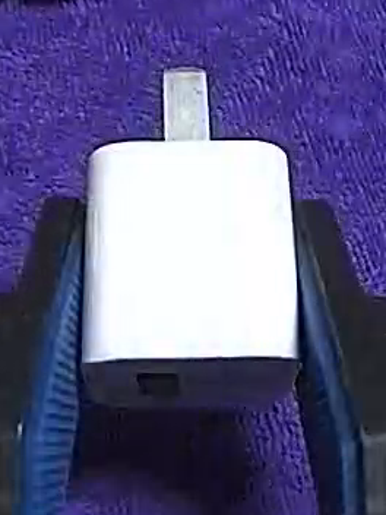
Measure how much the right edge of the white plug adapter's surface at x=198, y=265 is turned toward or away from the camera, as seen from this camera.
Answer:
Away by 2°
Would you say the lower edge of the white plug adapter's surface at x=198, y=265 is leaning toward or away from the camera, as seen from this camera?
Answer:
Toward
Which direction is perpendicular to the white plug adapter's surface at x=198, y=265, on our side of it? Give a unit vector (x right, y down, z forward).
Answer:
x=0.02, y=-0.32, z=-0.95
